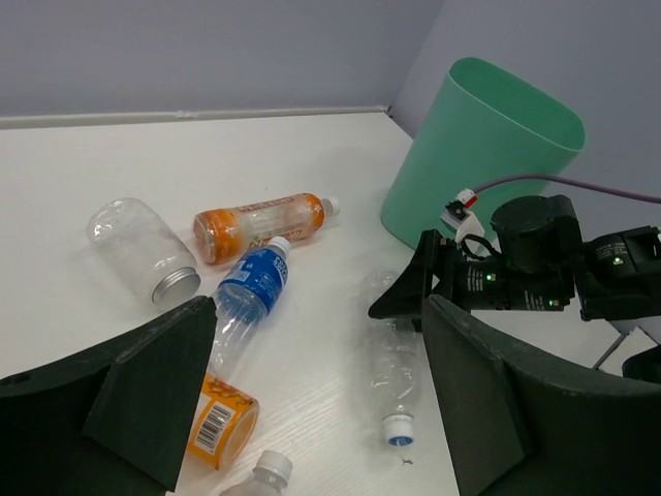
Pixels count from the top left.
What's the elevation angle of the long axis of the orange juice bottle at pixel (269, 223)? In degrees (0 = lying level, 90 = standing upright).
1°
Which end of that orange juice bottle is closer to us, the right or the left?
left
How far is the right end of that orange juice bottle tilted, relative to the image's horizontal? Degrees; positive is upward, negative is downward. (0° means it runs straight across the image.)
15
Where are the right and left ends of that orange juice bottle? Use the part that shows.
(338, 204) and (197, 243)
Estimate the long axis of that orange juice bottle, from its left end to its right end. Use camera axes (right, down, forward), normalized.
[0.74, -0.27, 0.62]
